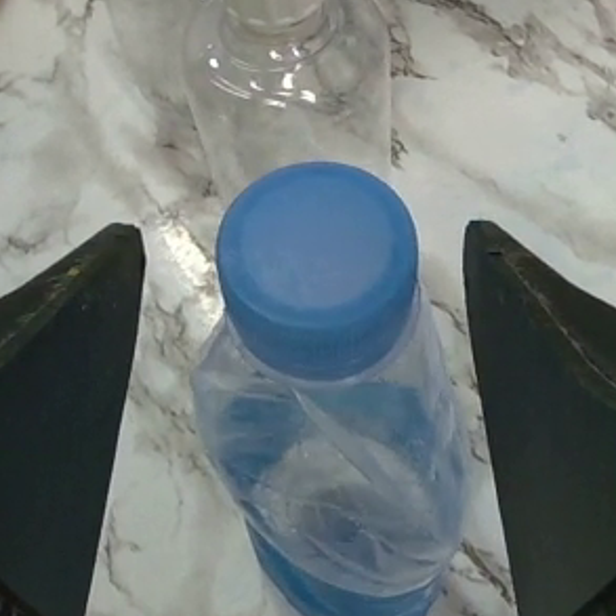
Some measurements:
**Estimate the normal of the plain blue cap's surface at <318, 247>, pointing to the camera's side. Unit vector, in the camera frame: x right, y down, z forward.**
x=0.00, y=-0.47, z=-0.88

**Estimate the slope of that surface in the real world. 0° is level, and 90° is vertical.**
6°

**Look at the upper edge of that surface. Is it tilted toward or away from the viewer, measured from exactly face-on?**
away from the viewer

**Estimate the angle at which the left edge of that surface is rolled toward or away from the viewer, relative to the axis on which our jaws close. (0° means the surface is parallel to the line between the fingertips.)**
toward the viewer by 2°

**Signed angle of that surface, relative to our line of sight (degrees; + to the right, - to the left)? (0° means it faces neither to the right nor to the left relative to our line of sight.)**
1

